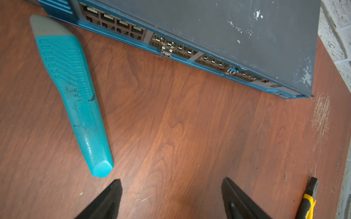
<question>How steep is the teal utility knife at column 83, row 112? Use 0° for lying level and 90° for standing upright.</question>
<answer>2 deg</answer>
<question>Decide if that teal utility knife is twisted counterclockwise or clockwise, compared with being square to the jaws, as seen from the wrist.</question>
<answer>CCW</answer>
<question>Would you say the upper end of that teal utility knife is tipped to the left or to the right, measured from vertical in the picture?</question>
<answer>left</answer>
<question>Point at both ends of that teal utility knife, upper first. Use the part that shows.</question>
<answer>column 54, row 34 and column 106, row 176</answer>
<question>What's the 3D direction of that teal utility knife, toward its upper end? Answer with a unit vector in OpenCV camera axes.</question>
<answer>(-0.24, -0.96, -0.16)</answer>
